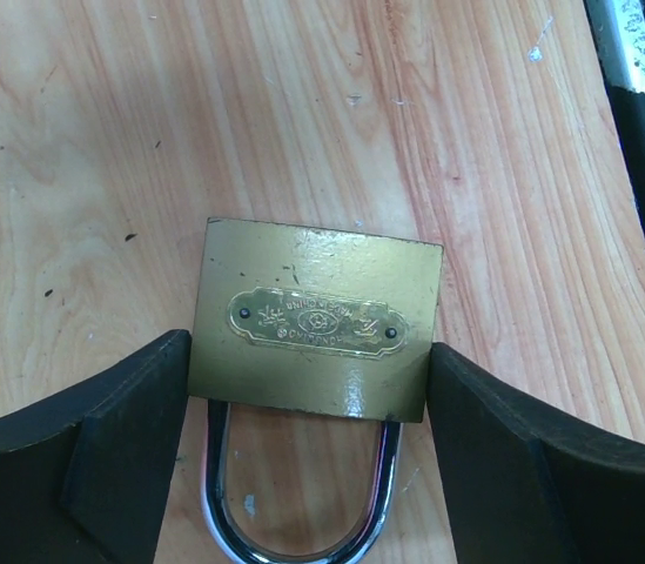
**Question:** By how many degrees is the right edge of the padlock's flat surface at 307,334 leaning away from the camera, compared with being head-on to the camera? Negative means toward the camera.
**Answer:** 1

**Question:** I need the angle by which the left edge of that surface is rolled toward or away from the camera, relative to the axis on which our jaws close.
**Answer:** 2° toward the camera

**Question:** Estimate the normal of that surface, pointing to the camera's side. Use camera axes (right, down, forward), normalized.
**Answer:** x=0.05, y=-0.04, z=-1.00

